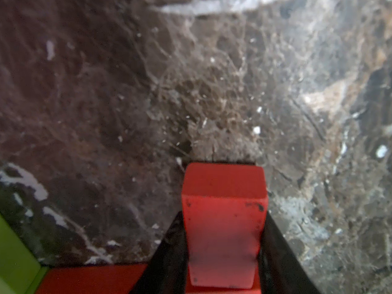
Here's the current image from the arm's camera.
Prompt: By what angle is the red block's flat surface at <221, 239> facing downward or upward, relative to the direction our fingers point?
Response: 2° down.

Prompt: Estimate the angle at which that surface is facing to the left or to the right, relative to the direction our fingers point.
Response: 2° left.

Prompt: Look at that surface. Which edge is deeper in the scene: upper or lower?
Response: Lower.

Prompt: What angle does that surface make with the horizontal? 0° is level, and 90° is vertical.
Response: 4°.

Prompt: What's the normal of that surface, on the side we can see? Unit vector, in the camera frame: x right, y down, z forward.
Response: [-0.14, 0.64, -0.75]

